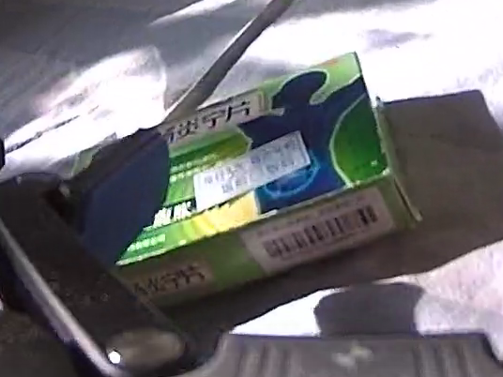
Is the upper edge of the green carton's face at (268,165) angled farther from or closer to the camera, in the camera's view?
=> farther
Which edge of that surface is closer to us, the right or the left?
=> right
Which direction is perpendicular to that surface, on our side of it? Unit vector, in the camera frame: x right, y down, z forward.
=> x=-0.41, y=-0.67, z=-0.62
